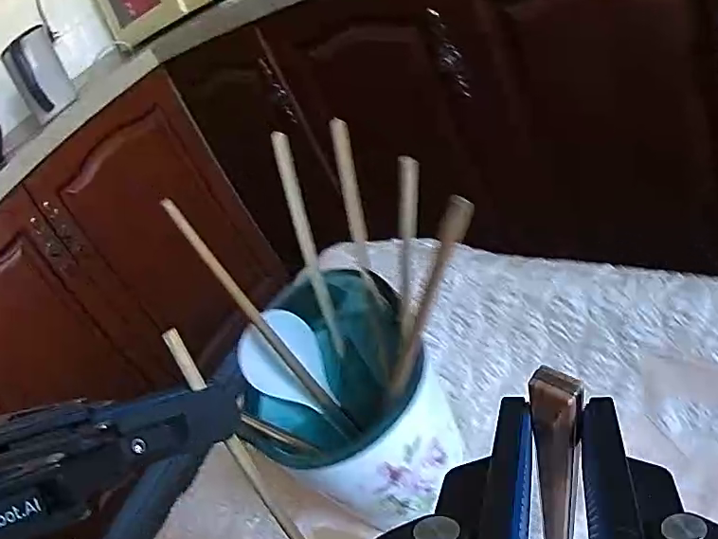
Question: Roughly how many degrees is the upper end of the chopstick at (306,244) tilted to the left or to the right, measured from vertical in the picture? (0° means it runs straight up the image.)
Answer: 16 degrees left.

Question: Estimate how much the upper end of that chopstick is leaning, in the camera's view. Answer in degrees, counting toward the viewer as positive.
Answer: 11

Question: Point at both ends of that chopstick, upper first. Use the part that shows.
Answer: (277,130) and (342,357)

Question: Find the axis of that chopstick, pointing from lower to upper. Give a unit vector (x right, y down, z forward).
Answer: (-0.27, -0.93, -0.26)

